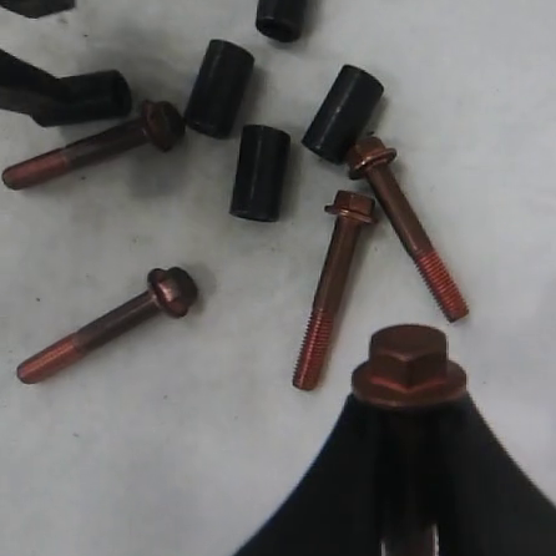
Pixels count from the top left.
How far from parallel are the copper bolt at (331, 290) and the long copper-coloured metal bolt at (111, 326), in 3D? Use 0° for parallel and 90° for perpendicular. 46°.
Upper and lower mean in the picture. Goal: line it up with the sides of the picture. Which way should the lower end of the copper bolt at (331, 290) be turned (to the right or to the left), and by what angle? Turn it right by 15°.
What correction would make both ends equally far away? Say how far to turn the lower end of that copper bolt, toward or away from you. Turn it toward me by 4°.
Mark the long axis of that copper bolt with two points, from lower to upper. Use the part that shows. (303, 390) and (357, 193)
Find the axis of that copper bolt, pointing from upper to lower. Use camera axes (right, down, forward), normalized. (-0.26, 0.96, 0.06)
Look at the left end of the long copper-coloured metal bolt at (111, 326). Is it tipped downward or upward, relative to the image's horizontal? Down.
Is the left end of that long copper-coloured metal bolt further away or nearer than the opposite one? Further away.
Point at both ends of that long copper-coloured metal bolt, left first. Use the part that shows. (20, 380) and (191, 277)
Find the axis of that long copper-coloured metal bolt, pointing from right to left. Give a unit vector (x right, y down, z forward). (-0.81, 0.49, 0.33)
